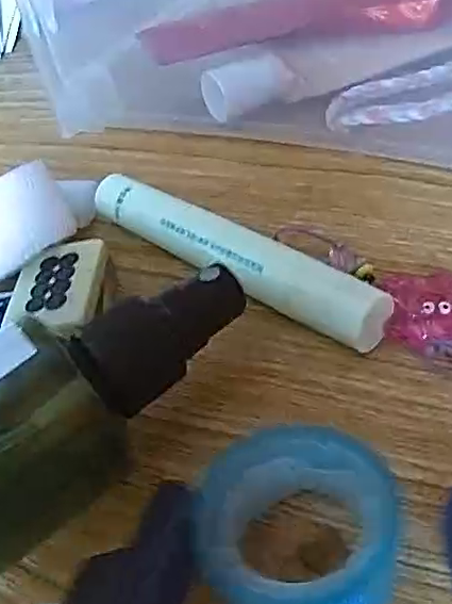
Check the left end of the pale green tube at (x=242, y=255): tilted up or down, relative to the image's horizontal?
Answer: Up
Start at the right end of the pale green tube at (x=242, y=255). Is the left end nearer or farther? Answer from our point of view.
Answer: Farther
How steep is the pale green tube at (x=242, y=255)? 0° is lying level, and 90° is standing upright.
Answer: 0 degrees
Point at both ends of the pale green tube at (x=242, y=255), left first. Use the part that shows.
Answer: (x=97, y=185) and (x=387, y=327)
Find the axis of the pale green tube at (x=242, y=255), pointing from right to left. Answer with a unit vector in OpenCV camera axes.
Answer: [-0.70, -0.39, 0.60]
